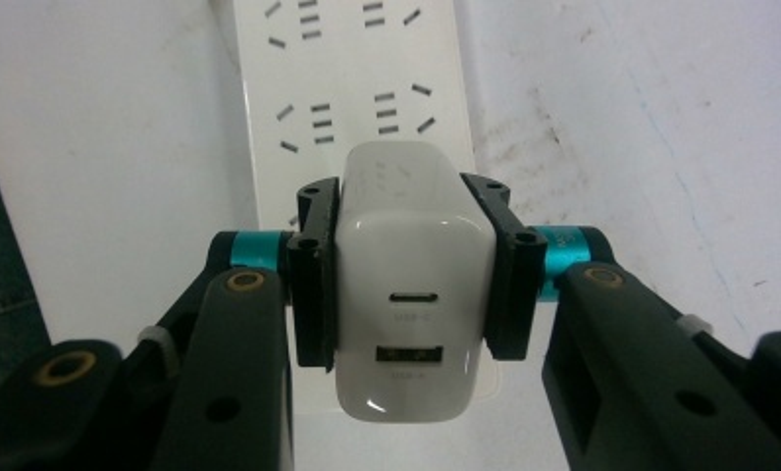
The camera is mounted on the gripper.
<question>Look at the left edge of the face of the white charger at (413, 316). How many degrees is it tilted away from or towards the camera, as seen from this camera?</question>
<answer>5° towards</answer>
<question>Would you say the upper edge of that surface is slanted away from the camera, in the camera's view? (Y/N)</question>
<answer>N</answer>
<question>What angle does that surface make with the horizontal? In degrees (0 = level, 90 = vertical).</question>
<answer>21°</answer>
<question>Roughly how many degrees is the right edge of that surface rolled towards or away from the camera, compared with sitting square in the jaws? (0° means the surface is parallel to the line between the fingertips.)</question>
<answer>2° towards</answer>
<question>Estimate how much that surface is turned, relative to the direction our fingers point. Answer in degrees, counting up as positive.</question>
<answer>-2</answer>
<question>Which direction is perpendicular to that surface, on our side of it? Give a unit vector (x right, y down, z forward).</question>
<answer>(0.03, 0.34, -0.94)</answer>
